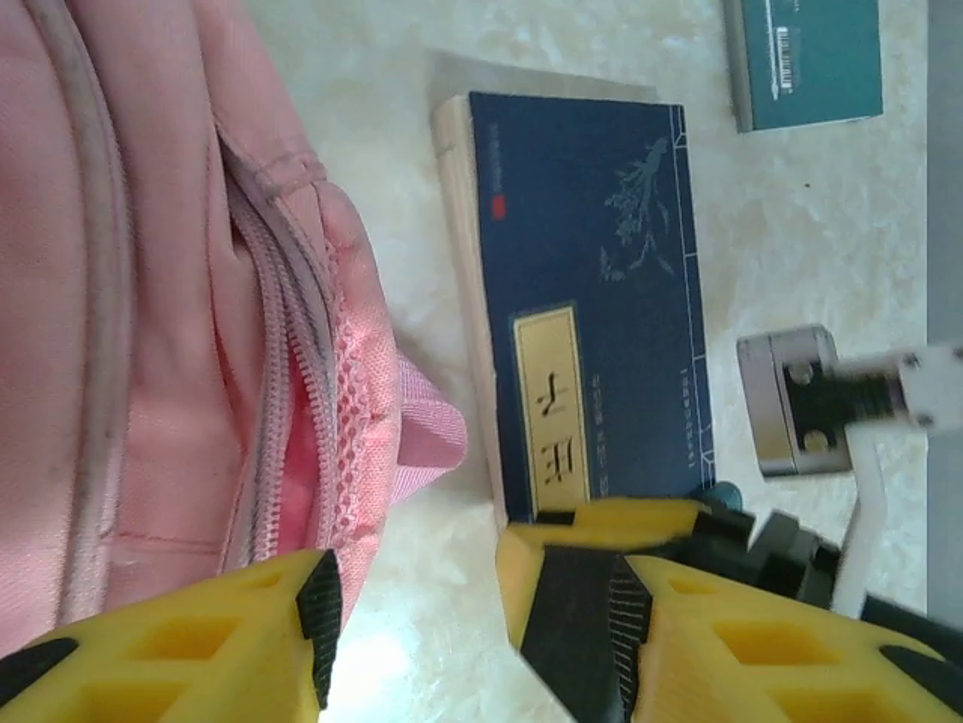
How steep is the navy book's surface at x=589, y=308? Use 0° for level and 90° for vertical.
0°
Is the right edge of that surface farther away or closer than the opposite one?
farther away
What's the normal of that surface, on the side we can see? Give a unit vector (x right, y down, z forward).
(0.58, 0.05, -0.81)
